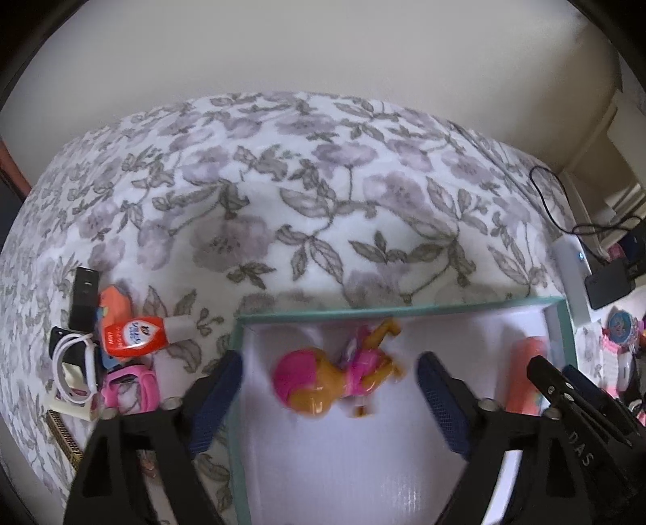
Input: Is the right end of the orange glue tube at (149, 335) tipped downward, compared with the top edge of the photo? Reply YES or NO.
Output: NO
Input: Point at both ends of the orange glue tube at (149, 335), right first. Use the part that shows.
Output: (194, 323) and (104, 345)
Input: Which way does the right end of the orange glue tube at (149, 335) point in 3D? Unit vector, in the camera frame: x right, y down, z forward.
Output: (0.80, -0.14, 0.58)
